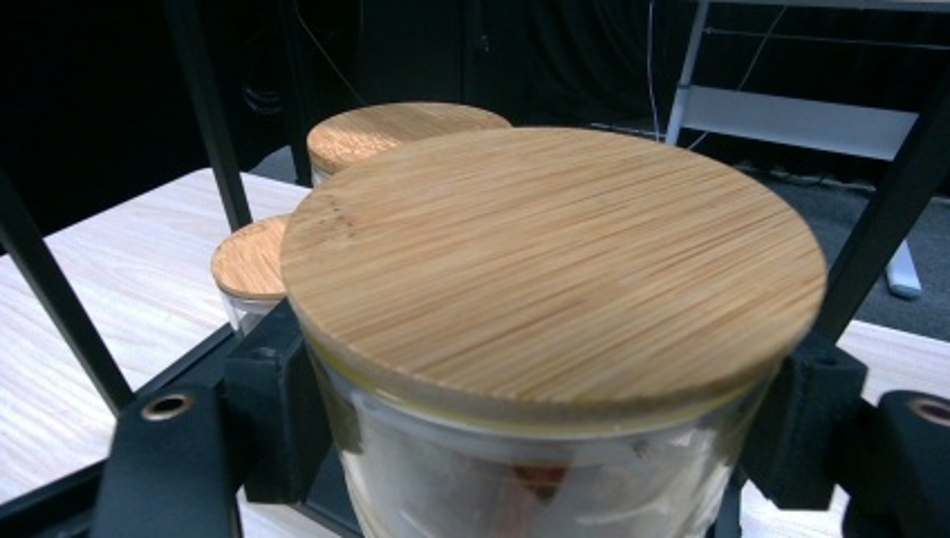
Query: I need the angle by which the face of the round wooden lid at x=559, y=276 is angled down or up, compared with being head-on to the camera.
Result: 53° up
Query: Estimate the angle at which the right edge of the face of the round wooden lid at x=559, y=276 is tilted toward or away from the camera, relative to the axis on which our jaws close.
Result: 0°
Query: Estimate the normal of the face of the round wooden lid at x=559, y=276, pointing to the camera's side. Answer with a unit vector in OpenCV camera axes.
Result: (0.01, -0.80, -0.60)
